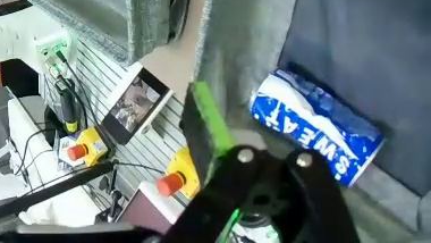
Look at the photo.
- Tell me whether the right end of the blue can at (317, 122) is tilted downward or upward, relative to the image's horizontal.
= Downward
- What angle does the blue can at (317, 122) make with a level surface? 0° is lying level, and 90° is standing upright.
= 3°
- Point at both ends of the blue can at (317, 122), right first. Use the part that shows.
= (372, 159) and (261, 85)
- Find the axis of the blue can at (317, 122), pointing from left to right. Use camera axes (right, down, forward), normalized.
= [0.75, 0.58, -0.32]
